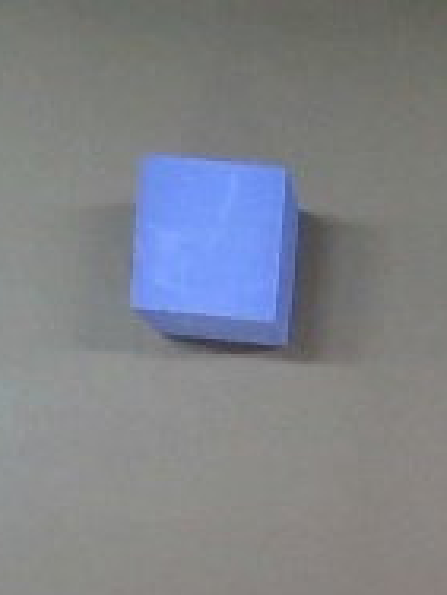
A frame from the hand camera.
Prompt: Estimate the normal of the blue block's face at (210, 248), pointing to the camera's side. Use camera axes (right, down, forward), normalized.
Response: [-0.12, -0.17, -0.98]

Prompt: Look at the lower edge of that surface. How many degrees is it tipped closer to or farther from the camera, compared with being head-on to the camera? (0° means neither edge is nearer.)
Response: 12 deg closer

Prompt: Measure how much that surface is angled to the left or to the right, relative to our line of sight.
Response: 8 deg left

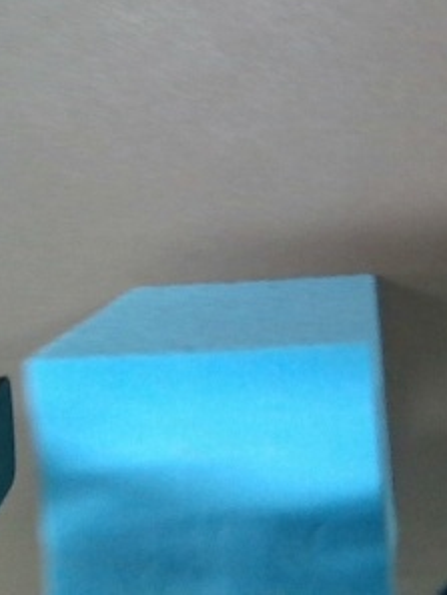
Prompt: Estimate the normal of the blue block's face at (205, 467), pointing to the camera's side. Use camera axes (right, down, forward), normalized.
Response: [-0.18, 0.22, -0.96]

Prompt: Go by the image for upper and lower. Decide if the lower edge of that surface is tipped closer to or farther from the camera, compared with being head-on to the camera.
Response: farther

